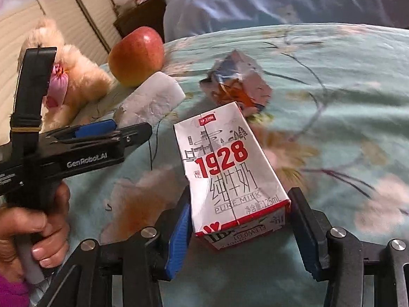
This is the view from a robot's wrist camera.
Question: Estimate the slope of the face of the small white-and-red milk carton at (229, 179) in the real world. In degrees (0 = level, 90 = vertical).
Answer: 9°

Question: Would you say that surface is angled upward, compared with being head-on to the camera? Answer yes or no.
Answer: Yes

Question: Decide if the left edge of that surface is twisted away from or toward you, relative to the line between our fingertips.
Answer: Away

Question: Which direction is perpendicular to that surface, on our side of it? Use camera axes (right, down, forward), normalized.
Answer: (-0.30, -0.64, -0.71)

